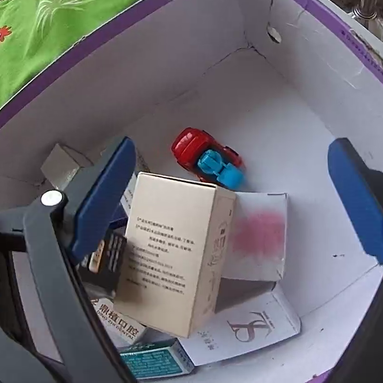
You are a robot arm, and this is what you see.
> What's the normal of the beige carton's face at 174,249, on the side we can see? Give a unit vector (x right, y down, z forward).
[-0.34, -0.10, -0.93]
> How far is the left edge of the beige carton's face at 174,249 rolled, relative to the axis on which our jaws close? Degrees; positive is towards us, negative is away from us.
-13
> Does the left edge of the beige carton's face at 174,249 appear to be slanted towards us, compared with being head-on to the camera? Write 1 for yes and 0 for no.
0
